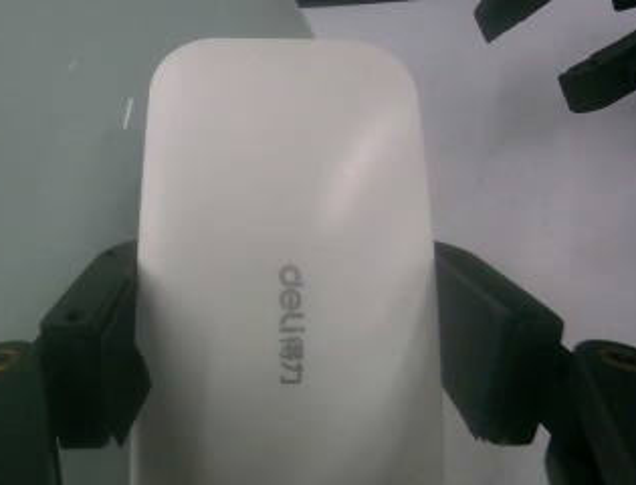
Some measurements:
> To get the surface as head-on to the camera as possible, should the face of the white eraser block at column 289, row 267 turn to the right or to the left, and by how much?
Turn it to the left by 6 degrees
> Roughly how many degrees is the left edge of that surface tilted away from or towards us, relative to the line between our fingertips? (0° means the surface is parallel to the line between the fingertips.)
0 degrees
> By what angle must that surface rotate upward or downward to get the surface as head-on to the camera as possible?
Turn it downward by 7 degrees
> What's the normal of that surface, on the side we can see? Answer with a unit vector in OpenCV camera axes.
(0.17, -0.17, -0.97)
